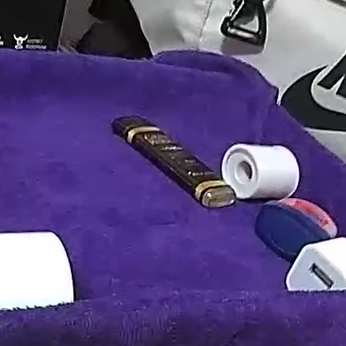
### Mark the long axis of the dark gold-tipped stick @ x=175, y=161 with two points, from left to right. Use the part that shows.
x=117, y=115 and x=230, y=208

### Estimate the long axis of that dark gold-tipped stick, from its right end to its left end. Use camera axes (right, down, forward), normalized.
x=-0.62, y=-0.54, z=0.58

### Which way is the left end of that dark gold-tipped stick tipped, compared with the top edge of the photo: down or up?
Up

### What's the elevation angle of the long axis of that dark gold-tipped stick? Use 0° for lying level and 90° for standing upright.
2 deg

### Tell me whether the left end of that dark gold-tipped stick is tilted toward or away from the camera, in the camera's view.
Away from the camera

